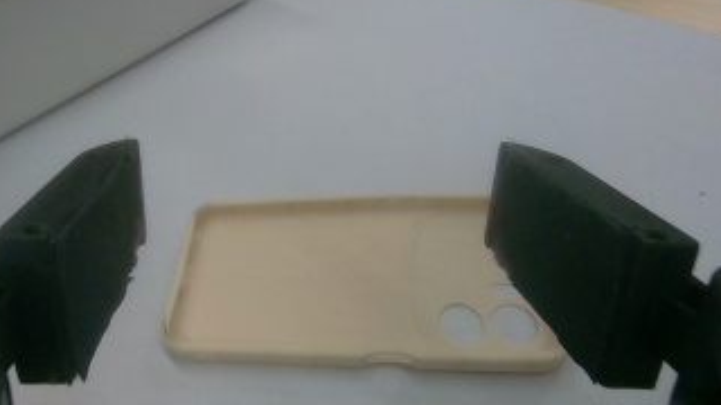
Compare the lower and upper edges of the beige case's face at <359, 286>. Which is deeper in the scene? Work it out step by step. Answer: Normal (right, down, forward): (-0.03, -0.61, -0.79)
Result: the upper edge
